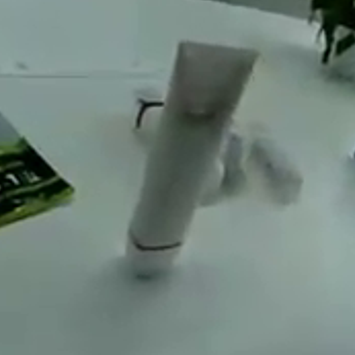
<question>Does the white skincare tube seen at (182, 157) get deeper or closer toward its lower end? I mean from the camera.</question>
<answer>Deeper</answer>
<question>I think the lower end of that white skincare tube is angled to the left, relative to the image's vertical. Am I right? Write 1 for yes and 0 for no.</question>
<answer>1</answer>
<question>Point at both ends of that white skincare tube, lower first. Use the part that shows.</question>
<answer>(136, 274) and (227, 40)</answer>
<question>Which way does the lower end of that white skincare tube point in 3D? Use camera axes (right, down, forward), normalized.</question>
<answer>(-0.31, 0.80, 0.52)</answer>
